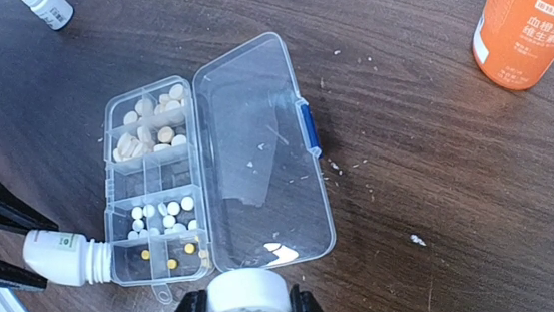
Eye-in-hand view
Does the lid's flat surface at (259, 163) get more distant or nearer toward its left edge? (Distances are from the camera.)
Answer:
more distant
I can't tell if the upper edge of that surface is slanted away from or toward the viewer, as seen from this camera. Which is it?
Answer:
away from the viewer
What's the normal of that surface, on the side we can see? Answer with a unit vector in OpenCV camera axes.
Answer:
(-0.21, -0.31, -0.93)
